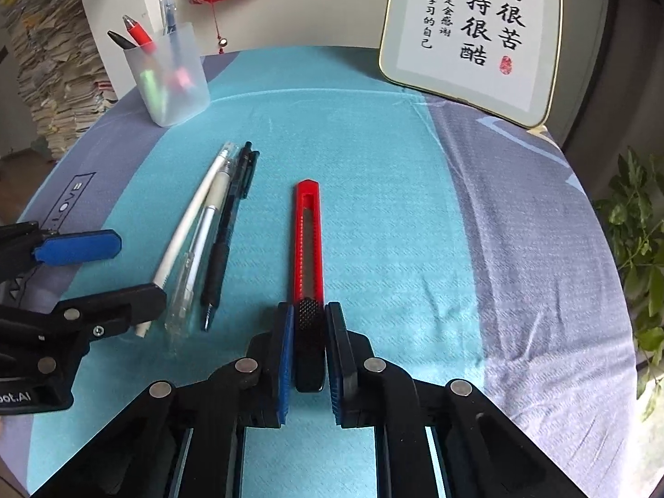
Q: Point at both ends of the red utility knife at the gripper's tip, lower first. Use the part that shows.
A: (310,392) and (307,180)
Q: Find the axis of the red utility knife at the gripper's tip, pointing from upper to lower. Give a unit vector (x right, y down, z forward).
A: [0.06, 0.81, -0.58]
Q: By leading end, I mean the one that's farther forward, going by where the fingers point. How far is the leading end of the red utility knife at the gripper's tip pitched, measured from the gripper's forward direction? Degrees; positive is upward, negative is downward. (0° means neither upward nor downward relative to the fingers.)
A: 37
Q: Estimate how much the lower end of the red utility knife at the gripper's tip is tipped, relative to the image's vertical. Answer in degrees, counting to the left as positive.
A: -1
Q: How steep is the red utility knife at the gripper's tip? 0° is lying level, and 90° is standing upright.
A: 2°
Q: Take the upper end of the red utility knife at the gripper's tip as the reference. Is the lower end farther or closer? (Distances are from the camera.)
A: closer
